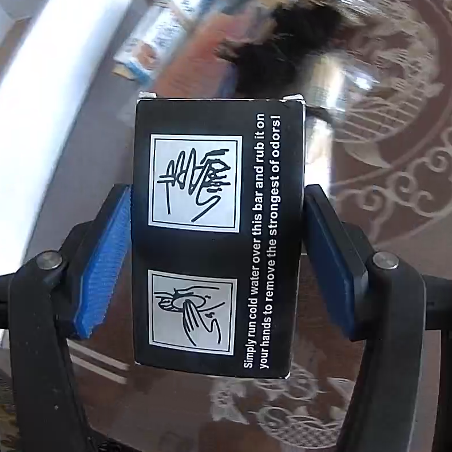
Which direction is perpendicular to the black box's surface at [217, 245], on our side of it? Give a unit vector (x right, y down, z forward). [-0.16, 0.14, -0.98]
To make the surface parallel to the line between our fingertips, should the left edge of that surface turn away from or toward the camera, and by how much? Turn it toward the camera by 11 degrees.
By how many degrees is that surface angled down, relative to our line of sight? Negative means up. 11
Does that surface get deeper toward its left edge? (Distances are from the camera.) Yes.
